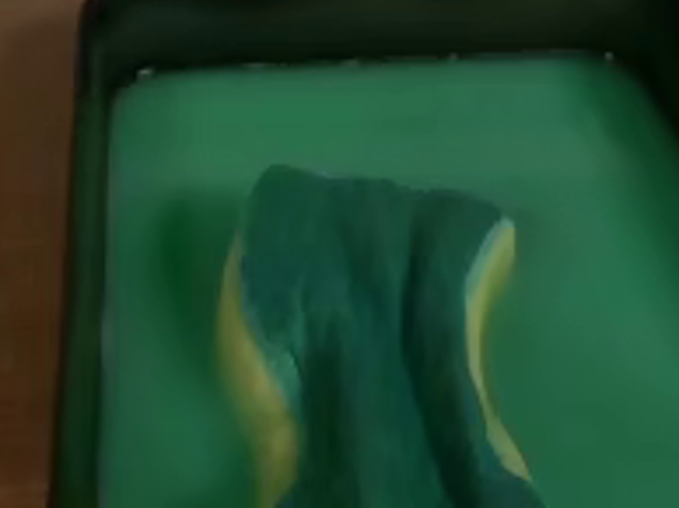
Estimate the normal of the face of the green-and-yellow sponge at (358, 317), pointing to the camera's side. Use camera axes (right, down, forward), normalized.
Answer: [0.02, -0.54, -0.84]
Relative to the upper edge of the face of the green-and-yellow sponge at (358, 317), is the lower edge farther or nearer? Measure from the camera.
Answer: Nearer
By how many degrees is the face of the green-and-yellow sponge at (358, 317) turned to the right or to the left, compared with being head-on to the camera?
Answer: 2 degrees to the right
